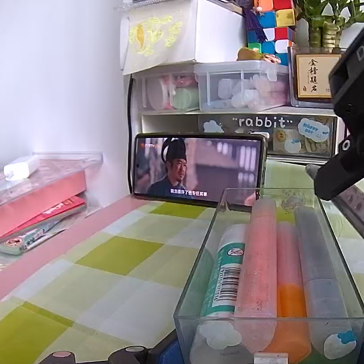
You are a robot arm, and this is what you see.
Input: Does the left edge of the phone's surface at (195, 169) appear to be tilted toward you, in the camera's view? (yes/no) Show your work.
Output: Normal (right, down, forward): x=-0.55, y=0.04, z=-0.84
Result: no
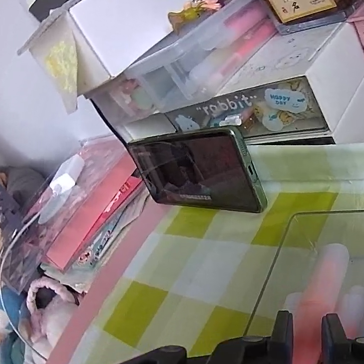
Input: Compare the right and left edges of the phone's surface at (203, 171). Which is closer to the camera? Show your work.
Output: Normal (right, down, forward): x=-0.69, y=0.52, z=-0.50
Result: right
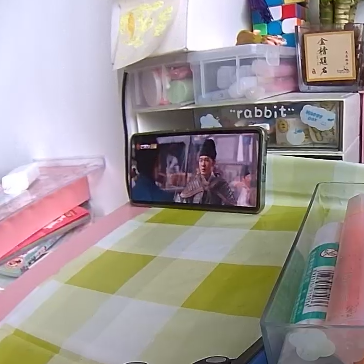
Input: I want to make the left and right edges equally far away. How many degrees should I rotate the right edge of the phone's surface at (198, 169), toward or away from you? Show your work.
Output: Normal (right, down, forward): x=-0.60, y=0.07, z=-0.80
Result: turn it 35° away from me
